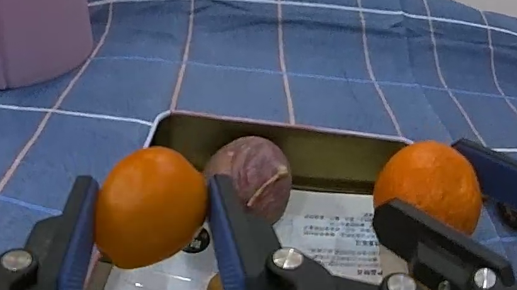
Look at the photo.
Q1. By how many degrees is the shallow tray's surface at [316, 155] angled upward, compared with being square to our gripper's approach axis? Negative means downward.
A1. -22

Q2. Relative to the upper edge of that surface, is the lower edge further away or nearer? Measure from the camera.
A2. further away

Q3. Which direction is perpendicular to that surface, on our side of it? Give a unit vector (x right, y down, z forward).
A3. x=-0.07, y=0.69, z=-0.72

